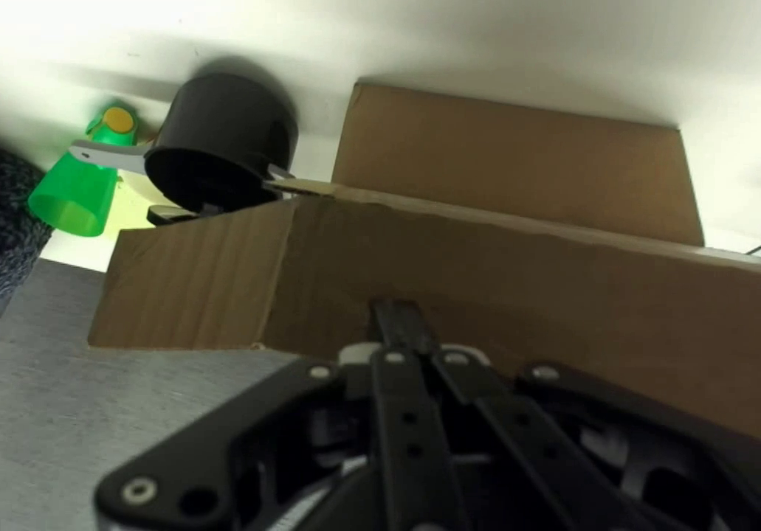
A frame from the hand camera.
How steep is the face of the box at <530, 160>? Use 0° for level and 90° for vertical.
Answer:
77°
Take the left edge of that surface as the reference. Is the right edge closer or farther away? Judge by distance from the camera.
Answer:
Farther away
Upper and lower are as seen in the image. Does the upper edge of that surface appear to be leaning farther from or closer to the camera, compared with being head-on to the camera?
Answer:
Farther
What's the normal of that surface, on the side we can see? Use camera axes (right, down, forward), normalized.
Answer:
[0.16, -0.67, -0.73]
